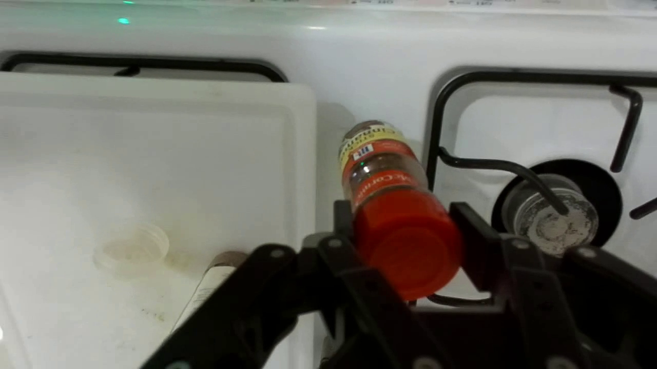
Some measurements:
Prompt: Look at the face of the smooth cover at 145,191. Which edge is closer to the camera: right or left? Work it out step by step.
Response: Normal (right, down, forward): x=-0.08, y=0.39, z=-0.92
Result: right

